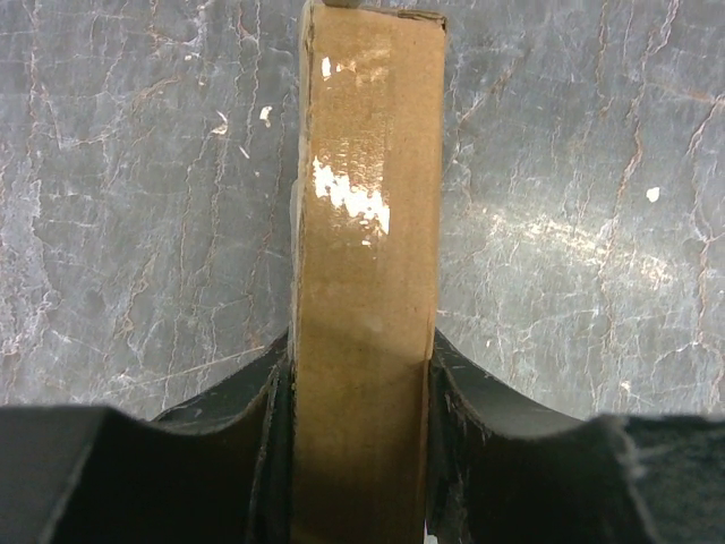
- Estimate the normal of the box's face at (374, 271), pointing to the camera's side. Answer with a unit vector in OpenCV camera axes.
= [0.13, 0.02, -0.99]
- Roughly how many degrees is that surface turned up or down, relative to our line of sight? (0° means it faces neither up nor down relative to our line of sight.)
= 1° down.
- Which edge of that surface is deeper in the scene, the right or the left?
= The right edge.
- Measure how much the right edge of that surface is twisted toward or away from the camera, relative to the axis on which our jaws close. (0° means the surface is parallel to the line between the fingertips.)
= 8° away from the camera.
